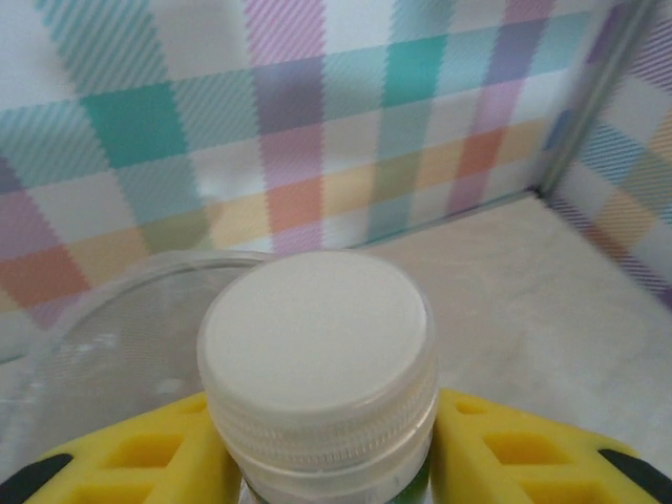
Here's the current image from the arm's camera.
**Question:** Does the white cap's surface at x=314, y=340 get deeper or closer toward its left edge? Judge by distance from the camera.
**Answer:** deeper

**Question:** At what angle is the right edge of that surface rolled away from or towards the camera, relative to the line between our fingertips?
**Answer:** towards by 4°

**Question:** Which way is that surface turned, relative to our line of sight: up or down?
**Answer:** up

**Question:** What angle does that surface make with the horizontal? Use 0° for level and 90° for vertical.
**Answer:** 12°

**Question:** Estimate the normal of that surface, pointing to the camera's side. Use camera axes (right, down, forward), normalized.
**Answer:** x=-0.08, y=-0.79, z=-0.61

